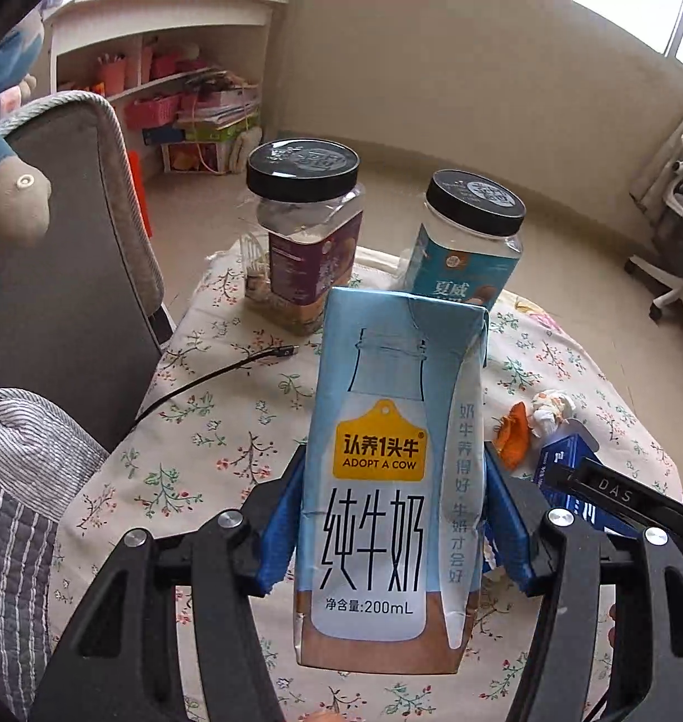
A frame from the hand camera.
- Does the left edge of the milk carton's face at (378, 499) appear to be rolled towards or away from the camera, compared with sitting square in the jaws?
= towards
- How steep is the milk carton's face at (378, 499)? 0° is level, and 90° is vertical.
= 21°
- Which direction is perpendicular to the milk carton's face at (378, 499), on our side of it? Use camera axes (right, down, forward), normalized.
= [0.02, -0.27, -0.96]
